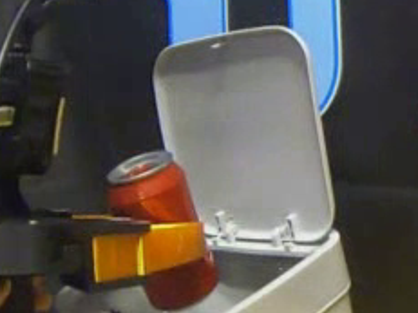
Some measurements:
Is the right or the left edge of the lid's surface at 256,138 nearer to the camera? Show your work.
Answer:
Normal (right, down, forward): x=-0.72, y=0.31, z=-0.62
Result: right
